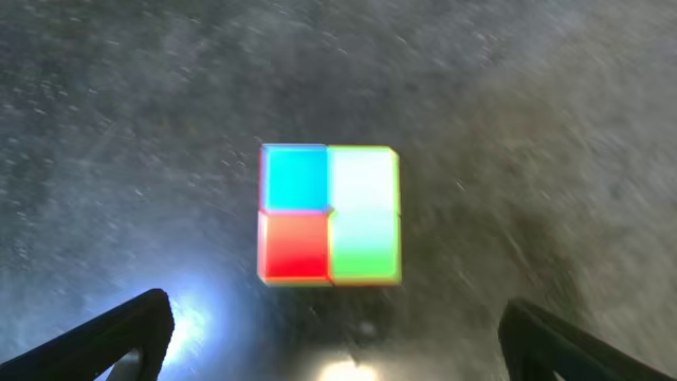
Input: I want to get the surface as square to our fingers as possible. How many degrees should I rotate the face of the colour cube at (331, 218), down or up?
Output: Turn it down by 39°
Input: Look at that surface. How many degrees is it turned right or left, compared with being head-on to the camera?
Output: Right by 4°
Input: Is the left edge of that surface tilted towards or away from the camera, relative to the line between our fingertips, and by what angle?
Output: Towards the camera by 5°
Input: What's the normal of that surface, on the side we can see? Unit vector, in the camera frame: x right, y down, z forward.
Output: (0.08, -0.18, -0.98)
